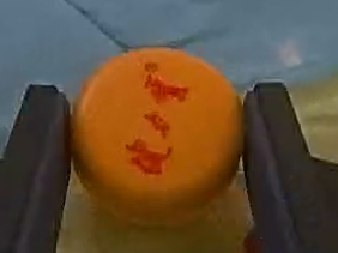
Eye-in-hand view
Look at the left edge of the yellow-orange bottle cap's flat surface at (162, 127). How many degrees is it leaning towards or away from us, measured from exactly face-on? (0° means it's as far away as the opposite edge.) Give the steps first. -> Normal (right, down, forward): [0.08, -0.39, -0.92]
Result: 5° towards us.
